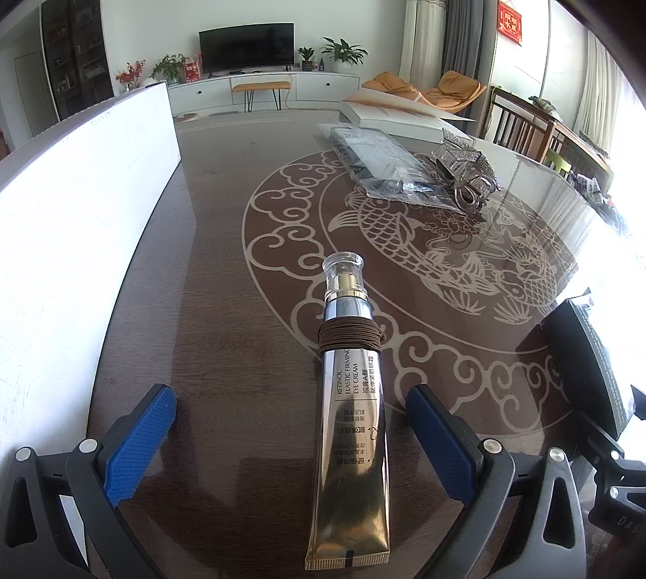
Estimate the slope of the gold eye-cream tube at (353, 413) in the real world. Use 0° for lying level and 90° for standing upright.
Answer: 4 deg.
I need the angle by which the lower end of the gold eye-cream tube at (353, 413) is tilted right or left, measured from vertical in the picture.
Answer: 1 deg right.
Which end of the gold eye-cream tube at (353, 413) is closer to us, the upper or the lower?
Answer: Lower.
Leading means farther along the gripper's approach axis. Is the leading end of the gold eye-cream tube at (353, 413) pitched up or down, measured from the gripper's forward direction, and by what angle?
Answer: 43 deg up.
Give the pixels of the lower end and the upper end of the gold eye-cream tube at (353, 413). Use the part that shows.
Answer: (348, 571) and (342, 251)
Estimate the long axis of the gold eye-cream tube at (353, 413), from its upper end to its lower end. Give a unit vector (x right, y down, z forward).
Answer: (0.03, 0.81, -0.58)
